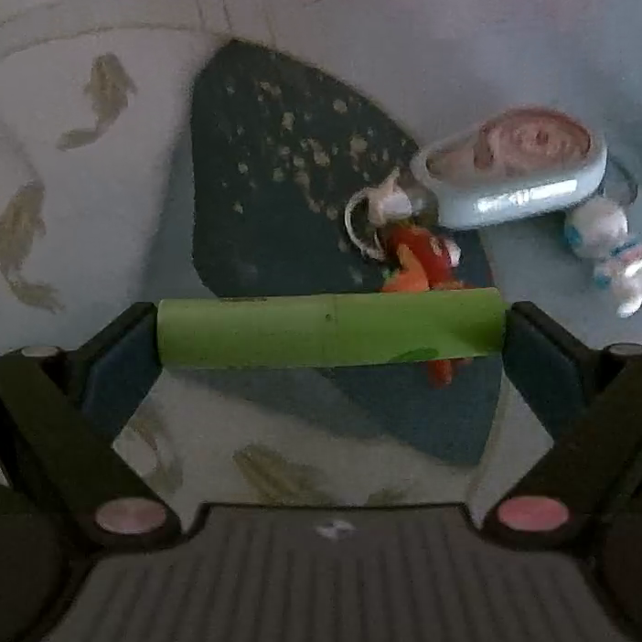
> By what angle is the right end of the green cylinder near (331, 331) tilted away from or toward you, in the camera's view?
1° away
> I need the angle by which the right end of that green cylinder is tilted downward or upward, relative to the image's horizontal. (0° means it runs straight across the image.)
1° up
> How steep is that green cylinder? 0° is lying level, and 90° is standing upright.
9°
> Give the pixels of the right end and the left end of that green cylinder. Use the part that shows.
(505, 323) and (157, 331)
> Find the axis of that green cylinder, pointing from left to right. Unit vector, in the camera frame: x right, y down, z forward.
(1.00, -0.02, 0.01)
